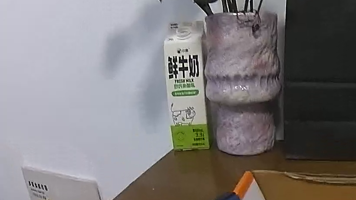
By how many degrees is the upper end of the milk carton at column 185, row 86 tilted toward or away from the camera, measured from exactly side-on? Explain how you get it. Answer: Ends: upper column 182, row 22; lower column 192, row 150
Axis, lower to upper (right, down, forward): [-0.11, -0.98, -0.16]
Result: 7° toward.
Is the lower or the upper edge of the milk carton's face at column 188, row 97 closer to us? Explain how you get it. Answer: Normal (right, down, forward): [-0.24, 0.18, -0.95]
Result: Upper.
